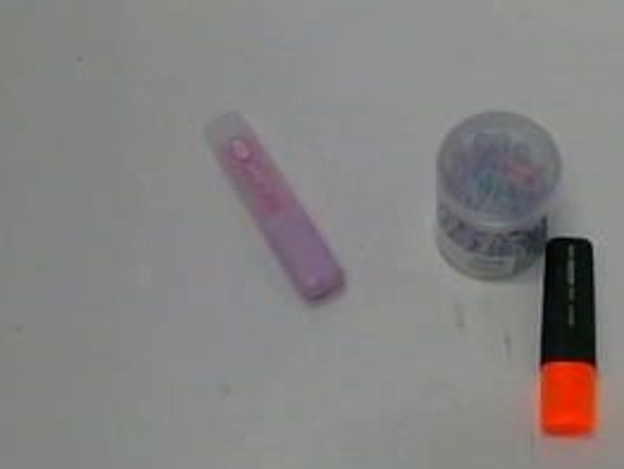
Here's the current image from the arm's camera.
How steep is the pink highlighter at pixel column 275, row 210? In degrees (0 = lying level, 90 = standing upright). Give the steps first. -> Ends: upper column 217, row 117; lower column 329, row 296
Axis, lower to upper (right, down, forward): (-0.45, -0.69, 0.56)
Up: (-0.09, -0.55, -0.83)
Result: 2°
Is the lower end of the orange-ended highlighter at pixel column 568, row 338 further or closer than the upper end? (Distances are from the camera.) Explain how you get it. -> Ends: lower column 568, row 434; upper column 568, row 238
Axis, upper to lower (right, down, forward): (-0.09, 0.81, -0.57)
Result: Closer
